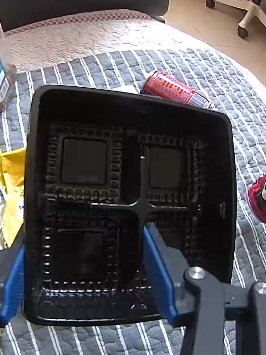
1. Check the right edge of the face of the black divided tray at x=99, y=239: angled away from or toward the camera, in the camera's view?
away
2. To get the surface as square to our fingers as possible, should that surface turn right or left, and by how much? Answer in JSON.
{"turn": "left", "degrees": 6}
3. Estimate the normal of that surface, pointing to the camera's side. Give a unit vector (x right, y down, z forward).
x=0.29, y=-0.11, z=-0.95
